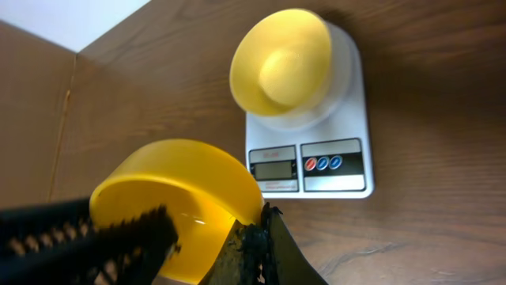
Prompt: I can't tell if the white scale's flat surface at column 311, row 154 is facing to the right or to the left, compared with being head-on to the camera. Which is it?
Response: left

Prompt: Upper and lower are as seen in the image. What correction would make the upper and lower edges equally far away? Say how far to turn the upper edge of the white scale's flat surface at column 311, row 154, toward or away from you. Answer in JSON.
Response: {"turn": "toward", "degrees": 3}

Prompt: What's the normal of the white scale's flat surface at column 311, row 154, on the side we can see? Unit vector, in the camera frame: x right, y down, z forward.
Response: [-0.55, -0.10, -0.83]

